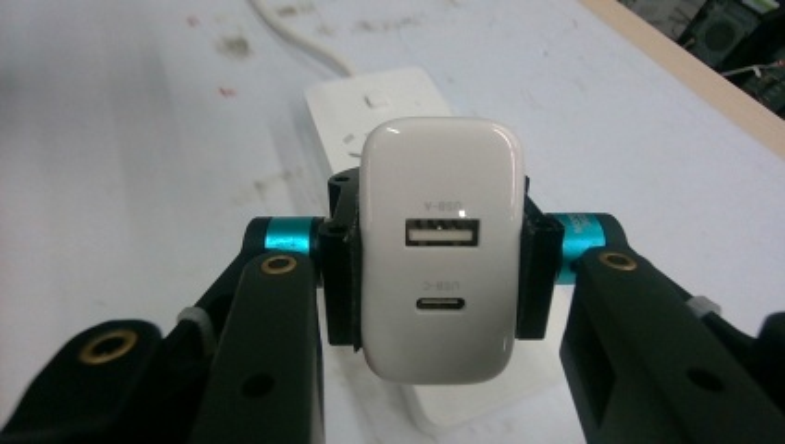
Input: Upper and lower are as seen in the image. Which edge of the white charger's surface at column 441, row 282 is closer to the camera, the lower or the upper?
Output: Upper
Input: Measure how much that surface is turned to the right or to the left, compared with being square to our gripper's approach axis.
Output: 1° left
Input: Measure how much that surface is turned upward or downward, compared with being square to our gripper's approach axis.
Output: 3° up
